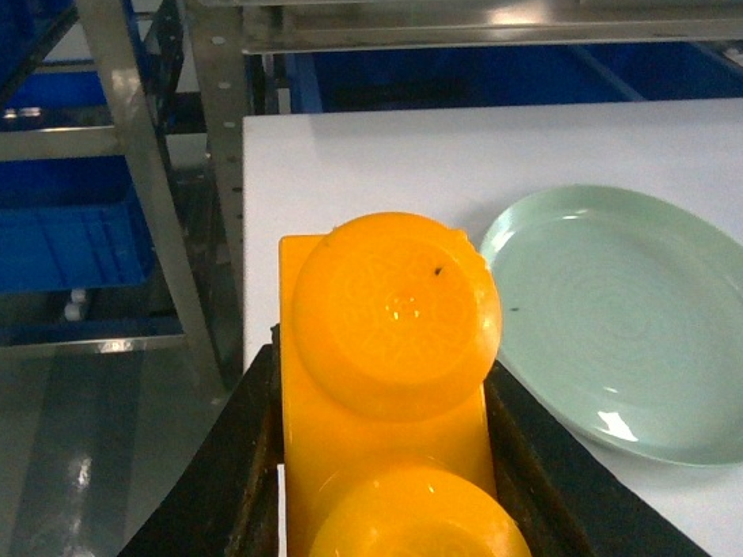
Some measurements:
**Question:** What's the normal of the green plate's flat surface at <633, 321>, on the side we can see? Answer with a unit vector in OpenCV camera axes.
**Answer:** [0.14, -0.57, -0.81]

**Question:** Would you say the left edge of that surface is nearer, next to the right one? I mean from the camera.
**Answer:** yes

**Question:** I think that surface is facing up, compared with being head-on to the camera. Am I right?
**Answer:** yes

